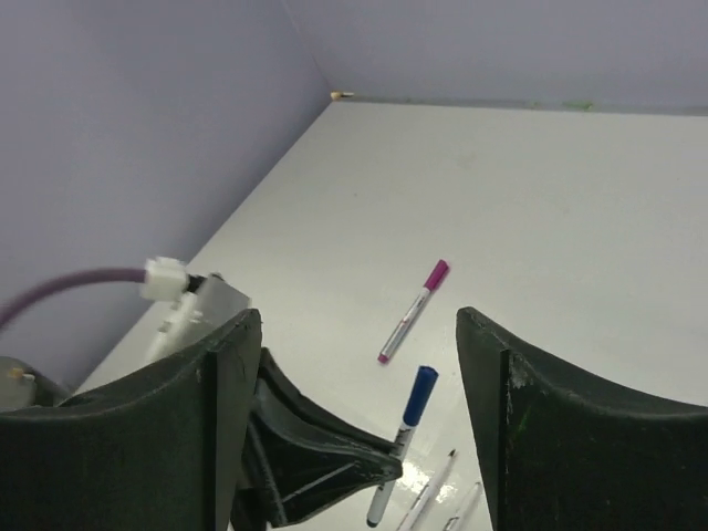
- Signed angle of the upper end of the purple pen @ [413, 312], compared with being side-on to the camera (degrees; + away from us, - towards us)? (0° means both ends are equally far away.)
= 17
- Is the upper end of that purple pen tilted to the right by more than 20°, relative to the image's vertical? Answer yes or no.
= Yes
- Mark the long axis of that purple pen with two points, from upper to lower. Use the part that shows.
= [446, 261] and [380, 362]
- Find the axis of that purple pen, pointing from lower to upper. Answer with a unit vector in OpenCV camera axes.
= x=0.56, y=-0.77, z=0.30
